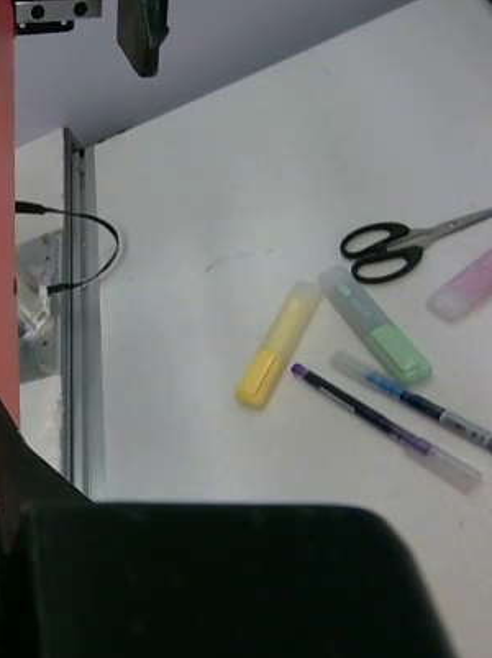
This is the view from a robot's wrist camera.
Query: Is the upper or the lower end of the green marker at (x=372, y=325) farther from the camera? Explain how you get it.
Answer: Ends: upper (x=326, y=272); lower (x=421, y=381)
Axis, lower to upper (right, down, forward): (-0.39, -0.66, 0.64)
Result: The upper end
